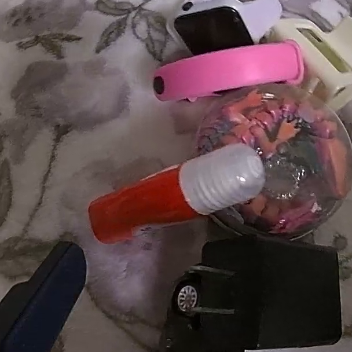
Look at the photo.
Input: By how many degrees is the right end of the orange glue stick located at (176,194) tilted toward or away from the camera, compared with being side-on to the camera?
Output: 32° toward the camera
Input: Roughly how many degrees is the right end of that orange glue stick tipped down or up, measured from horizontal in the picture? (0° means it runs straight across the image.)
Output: 21° up
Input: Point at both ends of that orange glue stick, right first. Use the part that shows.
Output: (262,161) and (90,226)
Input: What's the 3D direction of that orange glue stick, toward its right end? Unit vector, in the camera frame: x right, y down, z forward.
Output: x=0.81, y=-0.33, z=-0.48
